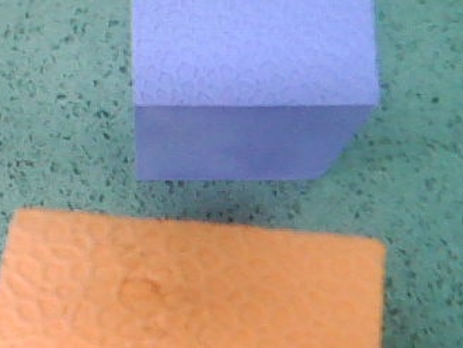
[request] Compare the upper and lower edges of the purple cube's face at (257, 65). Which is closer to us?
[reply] lower
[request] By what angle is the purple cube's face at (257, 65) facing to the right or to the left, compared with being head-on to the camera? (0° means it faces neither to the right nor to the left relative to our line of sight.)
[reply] 8° right
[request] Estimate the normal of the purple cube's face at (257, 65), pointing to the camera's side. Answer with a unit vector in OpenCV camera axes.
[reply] x=0.10, y=-0.30, z=-0.95
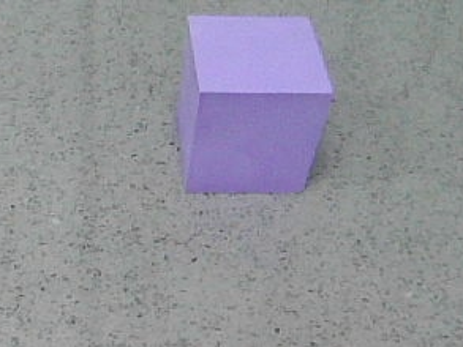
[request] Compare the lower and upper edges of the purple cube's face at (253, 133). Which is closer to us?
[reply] upper
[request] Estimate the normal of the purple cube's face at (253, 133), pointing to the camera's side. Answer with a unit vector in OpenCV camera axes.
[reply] x=0.11, y=0.66, z=-0.74
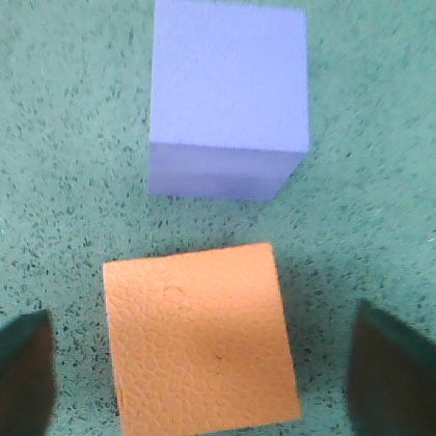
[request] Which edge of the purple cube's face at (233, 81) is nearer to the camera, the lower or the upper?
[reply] lower
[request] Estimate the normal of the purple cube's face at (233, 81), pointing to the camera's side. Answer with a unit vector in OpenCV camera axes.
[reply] x=0.12, y=-0.26, z=-0.96
